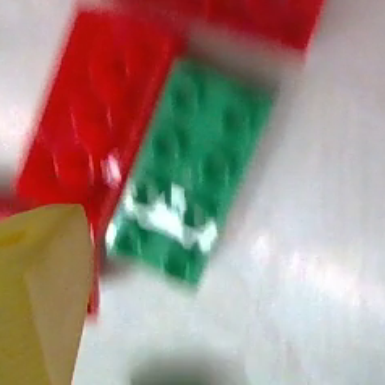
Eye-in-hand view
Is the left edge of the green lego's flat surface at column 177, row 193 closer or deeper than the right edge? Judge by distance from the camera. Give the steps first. Normal (right, down, forward): x=-0.22, y=0.37, z=-0.90
Result: deeper
